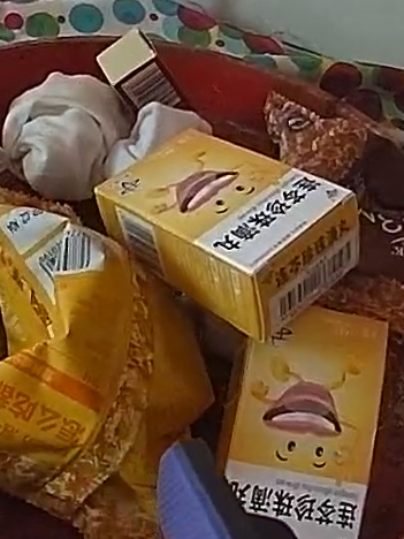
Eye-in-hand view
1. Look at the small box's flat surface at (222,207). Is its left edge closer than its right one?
No.
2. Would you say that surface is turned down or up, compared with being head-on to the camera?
Up.
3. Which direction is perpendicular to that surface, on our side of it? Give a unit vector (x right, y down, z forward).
[-0.19, -0.75, -0.63]
